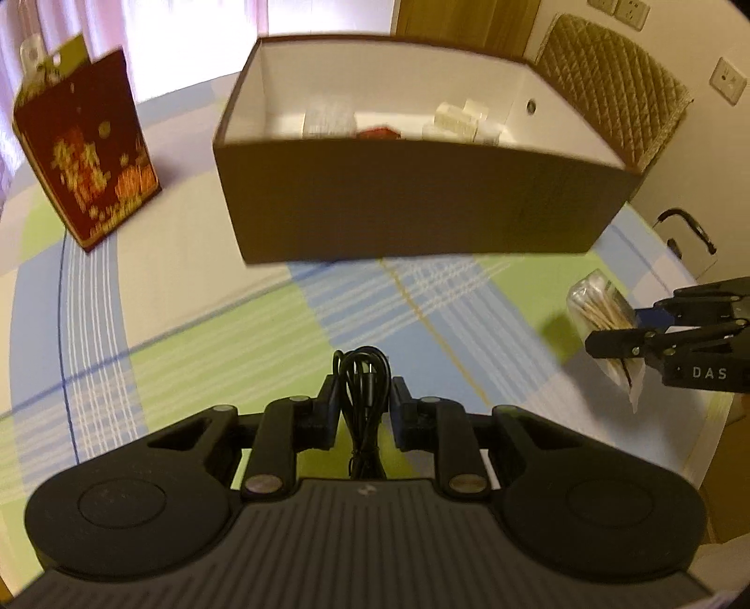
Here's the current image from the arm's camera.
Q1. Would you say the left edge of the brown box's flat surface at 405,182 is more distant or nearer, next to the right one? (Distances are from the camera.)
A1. Nearer

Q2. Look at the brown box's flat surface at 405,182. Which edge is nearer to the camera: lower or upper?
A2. Upper

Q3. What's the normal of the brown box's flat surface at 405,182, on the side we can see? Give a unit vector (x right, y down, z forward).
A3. (0.14, 0.87, -0.48)

